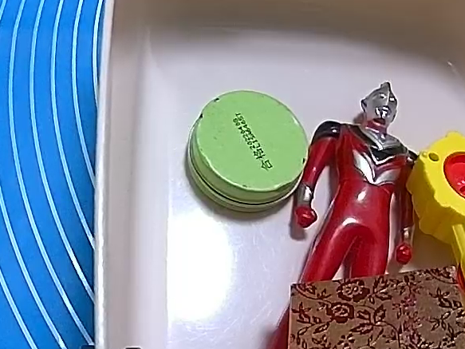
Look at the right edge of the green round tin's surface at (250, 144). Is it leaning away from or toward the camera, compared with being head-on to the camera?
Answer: Away.
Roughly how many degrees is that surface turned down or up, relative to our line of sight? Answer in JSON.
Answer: {"direction": "up", "degrees": 29}
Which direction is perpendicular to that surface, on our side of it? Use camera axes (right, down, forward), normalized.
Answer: x=0.21, y=-0.43, z=-0.88
